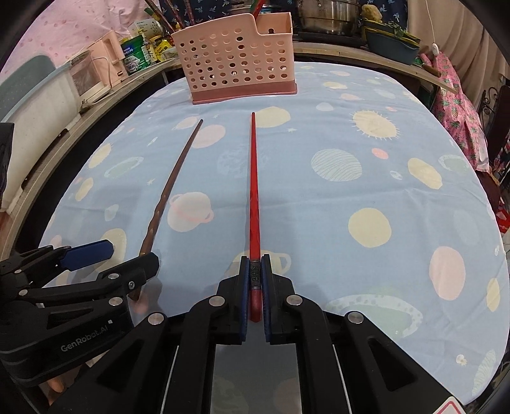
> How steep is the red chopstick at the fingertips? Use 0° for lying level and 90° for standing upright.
3°
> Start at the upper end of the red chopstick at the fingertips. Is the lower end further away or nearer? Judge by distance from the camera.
Nearer
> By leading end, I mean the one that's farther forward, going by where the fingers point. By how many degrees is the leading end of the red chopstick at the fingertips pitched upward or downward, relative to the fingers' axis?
Upward by 38°
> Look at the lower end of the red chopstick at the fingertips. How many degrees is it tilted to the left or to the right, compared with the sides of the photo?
To the right by 1°
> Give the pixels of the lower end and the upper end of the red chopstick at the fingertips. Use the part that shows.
<256, 322> and <253, 112>
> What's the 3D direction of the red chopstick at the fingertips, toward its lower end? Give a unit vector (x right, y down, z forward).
[0.01, 0.77, -0.64]
